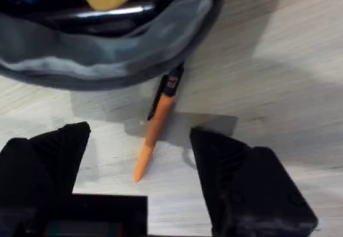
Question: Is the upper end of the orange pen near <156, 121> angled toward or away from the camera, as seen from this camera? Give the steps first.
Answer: Ends: upper <176, 61>; lower <137, 182>
Axis, lower to upper (right, down, forward): x=0.28, y=-0.76, z=-0.59
Result: toward

